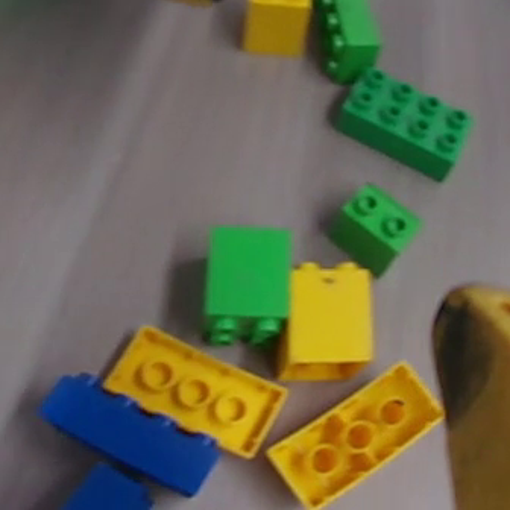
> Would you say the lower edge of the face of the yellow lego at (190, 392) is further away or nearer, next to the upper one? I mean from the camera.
nearer
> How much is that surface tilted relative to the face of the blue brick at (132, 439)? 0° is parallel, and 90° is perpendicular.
2°
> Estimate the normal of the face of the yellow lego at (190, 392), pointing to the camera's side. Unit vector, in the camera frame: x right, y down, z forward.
[0.12, -0.40, -0.91]
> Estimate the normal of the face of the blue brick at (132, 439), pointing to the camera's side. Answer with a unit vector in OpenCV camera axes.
[0.12, -0.43, -0.90]
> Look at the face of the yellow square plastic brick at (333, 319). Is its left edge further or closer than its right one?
closer
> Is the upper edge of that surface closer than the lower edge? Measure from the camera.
no
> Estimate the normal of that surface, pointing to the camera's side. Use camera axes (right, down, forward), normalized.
[0.10, -0.40, -0.91]
